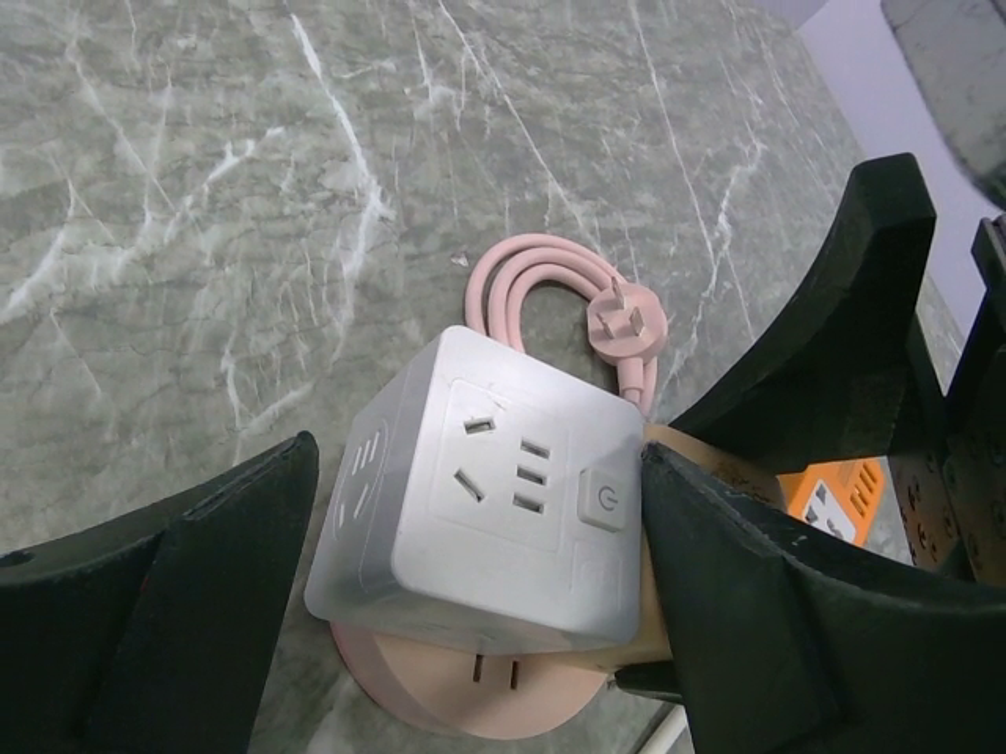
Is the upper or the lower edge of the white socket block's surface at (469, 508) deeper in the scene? the upper edge
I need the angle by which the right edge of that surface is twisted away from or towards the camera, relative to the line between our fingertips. 30° away from the camera
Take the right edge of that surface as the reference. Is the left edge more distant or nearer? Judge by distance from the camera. nearer
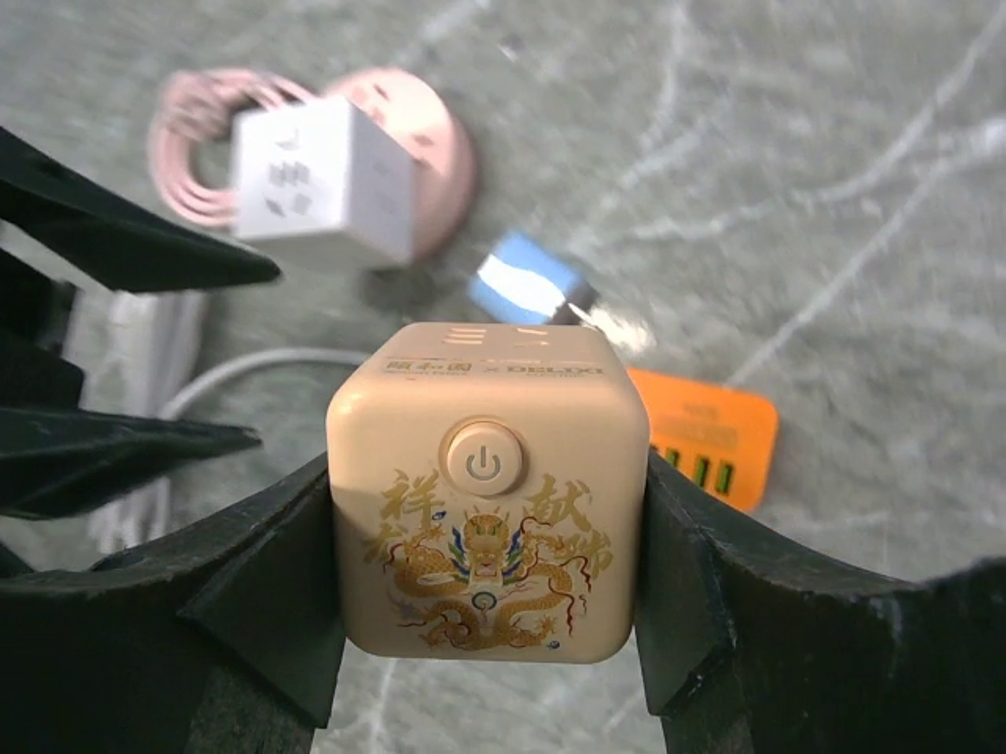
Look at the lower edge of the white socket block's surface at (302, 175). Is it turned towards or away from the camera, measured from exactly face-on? towards the camera
